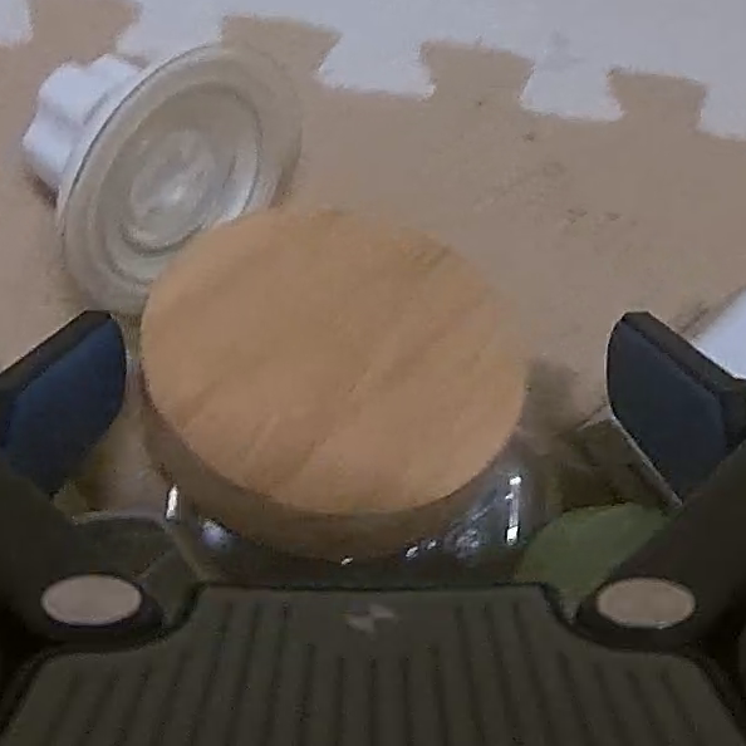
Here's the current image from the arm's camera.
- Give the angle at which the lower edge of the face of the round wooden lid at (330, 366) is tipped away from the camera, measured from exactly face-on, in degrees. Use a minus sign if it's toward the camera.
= -18
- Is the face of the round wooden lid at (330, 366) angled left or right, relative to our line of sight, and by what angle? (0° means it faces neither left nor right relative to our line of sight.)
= 2 degrees right
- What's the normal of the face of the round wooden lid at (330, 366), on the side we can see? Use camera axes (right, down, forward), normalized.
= x=0.08, y=-0.30, z=-0.95
